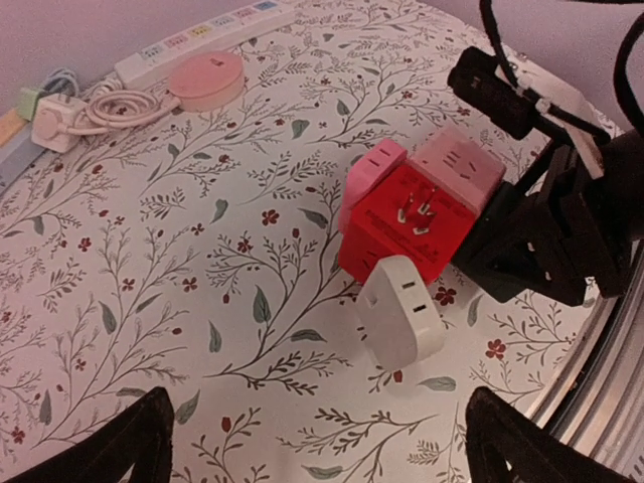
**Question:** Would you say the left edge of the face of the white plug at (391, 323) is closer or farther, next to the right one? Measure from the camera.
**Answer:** farther

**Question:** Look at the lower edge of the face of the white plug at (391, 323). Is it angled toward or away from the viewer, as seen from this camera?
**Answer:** away

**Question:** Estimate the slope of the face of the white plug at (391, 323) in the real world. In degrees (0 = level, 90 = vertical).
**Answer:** 77 degrees

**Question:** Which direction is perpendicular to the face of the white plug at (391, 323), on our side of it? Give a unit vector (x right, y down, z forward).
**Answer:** x=-0.89, y=0.23, z=-0.39

